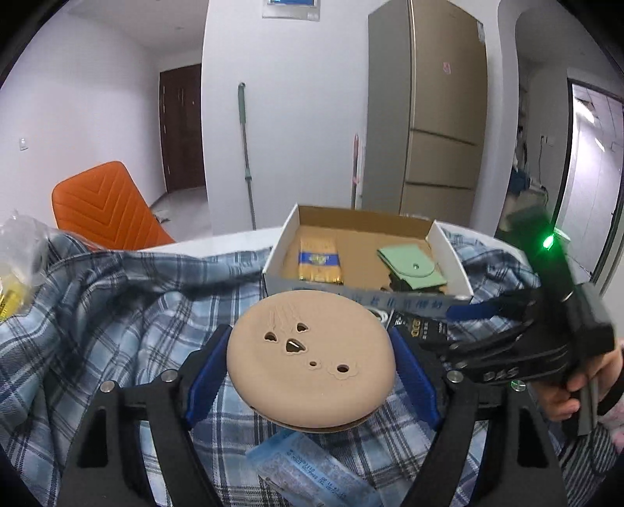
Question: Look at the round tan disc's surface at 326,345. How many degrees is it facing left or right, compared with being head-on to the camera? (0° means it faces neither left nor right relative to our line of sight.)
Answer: right by 8°

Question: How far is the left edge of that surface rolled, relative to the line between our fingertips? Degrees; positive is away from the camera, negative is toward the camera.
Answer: -3

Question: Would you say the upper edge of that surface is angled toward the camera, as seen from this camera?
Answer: no

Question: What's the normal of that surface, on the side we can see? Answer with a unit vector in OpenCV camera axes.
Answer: (0.07, -0.85, -0.52)

